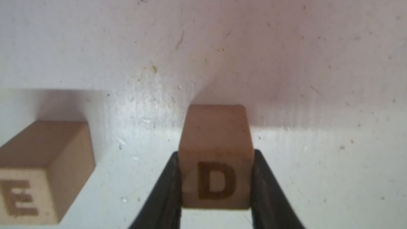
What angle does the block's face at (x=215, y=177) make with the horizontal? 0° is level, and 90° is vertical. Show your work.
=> Normal (right, down, forward): x=-0.09, y=0.49, z=-0.87
Up: x=-0.08, y=0.54, z=-0.84
Result: 4°
